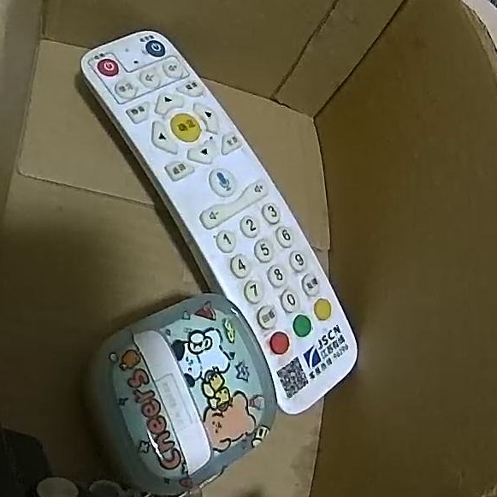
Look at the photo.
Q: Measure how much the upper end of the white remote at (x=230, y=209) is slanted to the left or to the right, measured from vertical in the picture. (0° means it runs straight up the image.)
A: to the left by 32°
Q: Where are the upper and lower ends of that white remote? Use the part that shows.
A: (x=105, y=38) and (x=328, y=395)
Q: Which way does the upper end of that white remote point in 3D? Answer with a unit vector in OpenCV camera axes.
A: (-0.54, -0.84, 0.06)
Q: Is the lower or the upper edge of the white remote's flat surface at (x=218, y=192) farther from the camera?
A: the upper edge
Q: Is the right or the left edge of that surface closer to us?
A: the left edge
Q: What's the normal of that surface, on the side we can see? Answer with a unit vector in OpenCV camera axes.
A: (0.44, -0.32, -0.84)
